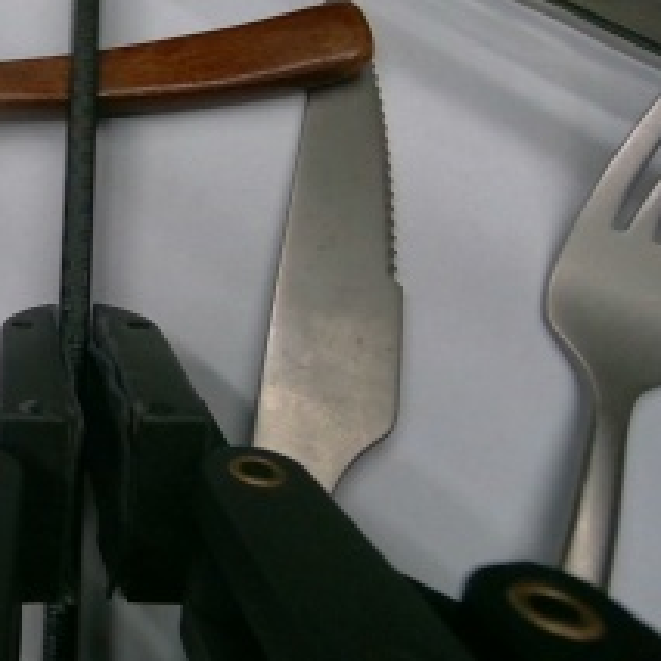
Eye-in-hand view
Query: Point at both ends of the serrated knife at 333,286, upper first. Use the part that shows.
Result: 345,74 and 321,490
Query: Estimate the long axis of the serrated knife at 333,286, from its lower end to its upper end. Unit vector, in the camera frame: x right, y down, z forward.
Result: (0.05, -0.92, 0.38)
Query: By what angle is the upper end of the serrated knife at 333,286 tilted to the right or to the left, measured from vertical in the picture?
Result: Right by 3 degrees.
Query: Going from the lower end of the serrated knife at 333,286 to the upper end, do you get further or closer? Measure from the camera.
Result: Further.
